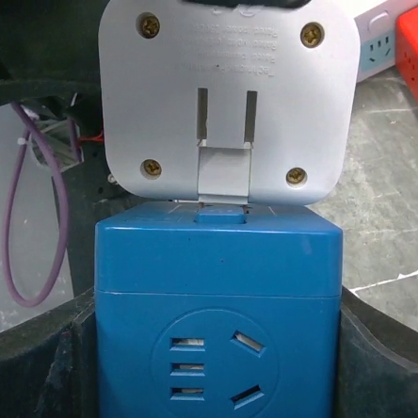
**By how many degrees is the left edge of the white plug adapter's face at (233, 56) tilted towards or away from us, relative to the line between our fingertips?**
Towards by 2°

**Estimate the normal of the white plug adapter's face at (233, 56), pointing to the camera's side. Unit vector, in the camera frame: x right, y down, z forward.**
x=-0.04, y=0.28, z=-0.96

